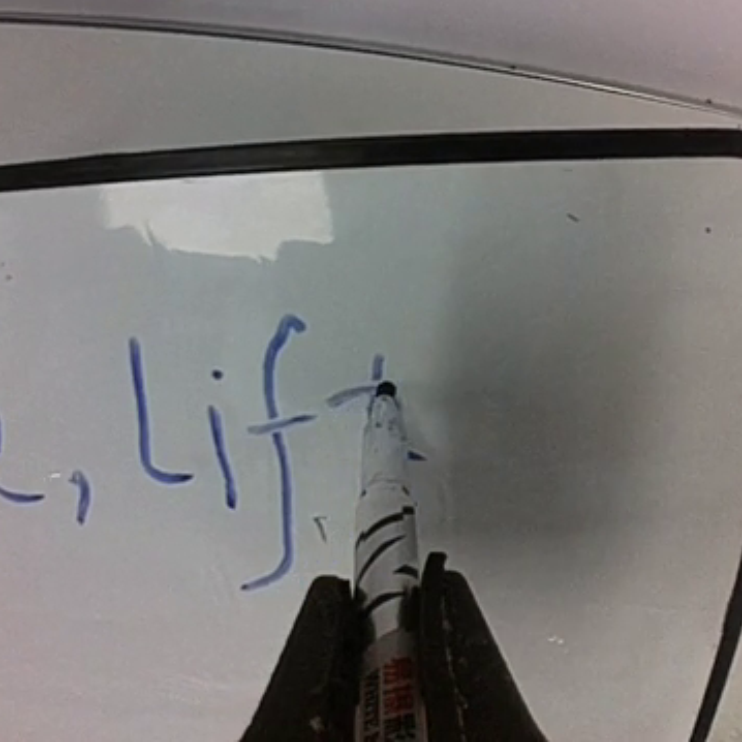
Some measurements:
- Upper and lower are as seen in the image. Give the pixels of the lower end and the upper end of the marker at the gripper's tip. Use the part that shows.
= (391, 741) and (384, 381)
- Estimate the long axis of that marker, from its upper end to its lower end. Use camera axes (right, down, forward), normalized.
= x=-0.01, y=0.39, z=-0.92
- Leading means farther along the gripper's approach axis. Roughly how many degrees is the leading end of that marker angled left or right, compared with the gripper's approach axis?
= 0 degrees
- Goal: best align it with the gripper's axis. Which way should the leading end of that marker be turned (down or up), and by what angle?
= turn it 13 degrees up
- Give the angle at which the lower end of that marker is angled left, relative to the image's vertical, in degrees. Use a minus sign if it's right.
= -1
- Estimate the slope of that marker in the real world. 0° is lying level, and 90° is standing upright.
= 34 degrees
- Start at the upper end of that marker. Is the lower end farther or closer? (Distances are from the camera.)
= closer
